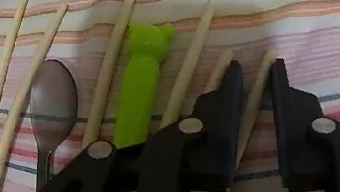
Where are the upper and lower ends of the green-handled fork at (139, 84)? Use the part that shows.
(154, 19) and (128, 150)
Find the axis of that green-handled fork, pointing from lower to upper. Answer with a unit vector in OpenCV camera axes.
[0.16, -0.95, 0.25]
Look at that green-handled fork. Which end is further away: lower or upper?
the upper end
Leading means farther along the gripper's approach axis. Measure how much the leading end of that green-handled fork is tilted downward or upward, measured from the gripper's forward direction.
upward by 39 deg
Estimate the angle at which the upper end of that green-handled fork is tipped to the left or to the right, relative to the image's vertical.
to the right by 11 deg
